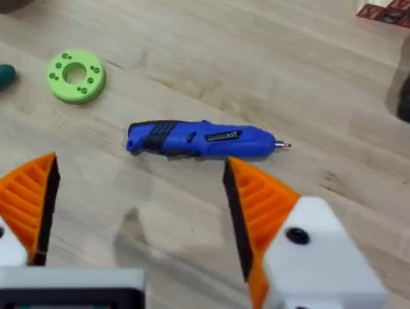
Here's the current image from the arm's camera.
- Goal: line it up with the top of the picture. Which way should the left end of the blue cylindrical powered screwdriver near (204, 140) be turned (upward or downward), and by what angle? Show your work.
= Ends: left (127, 137); right (290, 144)
Result: turn it 3 deg down
